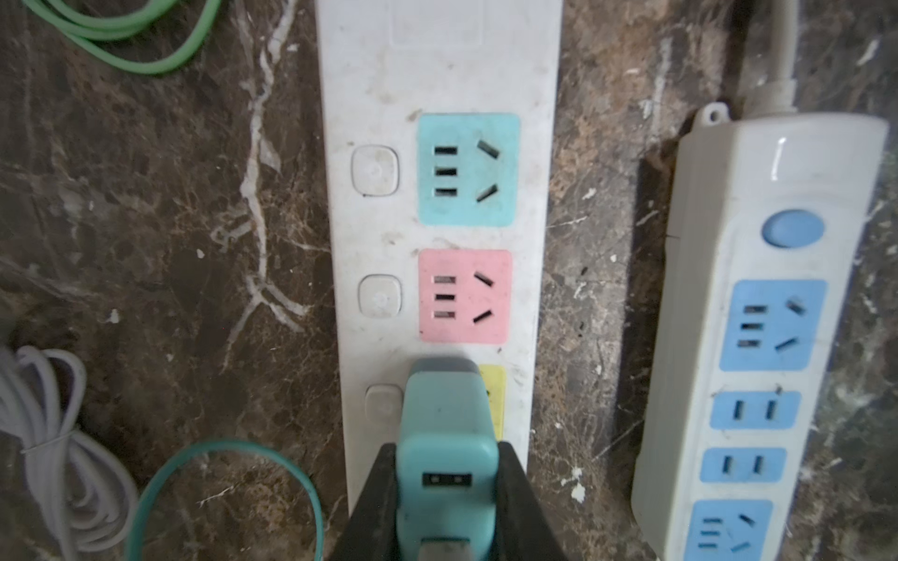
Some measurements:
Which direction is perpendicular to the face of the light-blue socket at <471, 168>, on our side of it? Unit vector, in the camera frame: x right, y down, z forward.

x=-0.01, y=0.23, z=-0.97

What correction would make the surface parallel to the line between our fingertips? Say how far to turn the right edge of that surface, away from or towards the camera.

turn it 2 deg away from the camera

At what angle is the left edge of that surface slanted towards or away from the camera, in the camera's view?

3 deg towards

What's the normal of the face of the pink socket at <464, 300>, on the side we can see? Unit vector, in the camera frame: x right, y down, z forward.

x=-0.01, y=0.22, z=-0.97

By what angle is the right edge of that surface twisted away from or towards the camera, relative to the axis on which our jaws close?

2 deg towards

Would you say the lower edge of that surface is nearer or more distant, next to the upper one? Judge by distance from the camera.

more distant

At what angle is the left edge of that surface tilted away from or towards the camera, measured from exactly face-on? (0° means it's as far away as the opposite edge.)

2 deg towards

